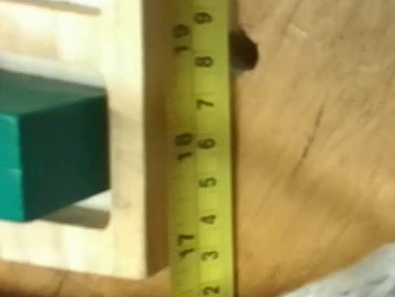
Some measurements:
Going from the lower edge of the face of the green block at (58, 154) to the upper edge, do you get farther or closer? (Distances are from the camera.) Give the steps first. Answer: Normal (right, down, forward): x=0.83, y=0.17, z=-0.53
Result: Closer
